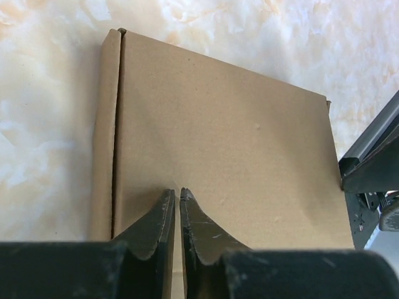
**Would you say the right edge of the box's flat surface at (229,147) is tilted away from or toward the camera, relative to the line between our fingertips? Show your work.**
Normal (right, down, forward): [0.55, -0.20, -0.81]
Line between the fingertips: [1.00, 0.00, 0.07]
Result: away from the camera

